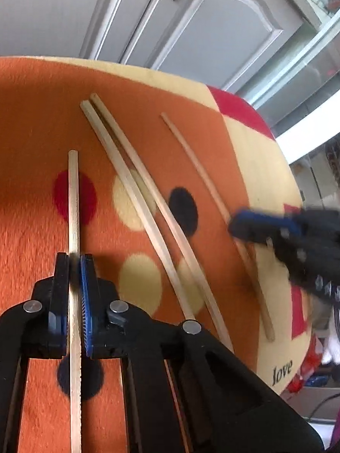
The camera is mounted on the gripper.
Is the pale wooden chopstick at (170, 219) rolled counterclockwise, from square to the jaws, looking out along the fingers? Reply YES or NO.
YES
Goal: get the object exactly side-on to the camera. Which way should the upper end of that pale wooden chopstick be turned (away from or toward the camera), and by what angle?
Turn it away from the camera by 8 deg.
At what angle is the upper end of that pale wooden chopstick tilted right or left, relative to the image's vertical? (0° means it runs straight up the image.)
Left by 28 deg.
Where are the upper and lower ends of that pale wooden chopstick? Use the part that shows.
(90, 94) and (230, 352)
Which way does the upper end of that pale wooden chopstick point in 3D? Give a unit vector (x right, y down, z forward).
x=-0.48, y=-0.87, z=-0.11
